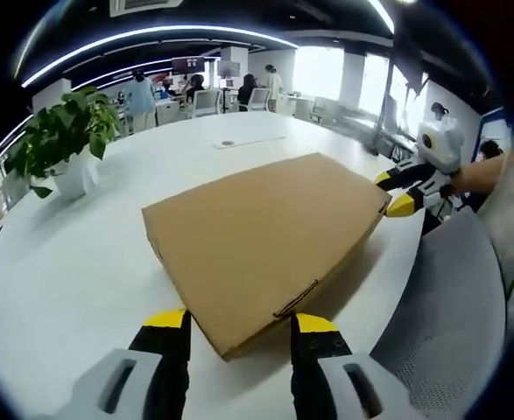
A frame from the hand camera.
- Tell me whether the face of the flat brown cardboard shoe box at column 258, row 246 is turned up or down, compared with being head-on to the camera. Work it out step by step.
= Normal (right, down, forward): (0.08, -0.77, -0.64)
Result: Up
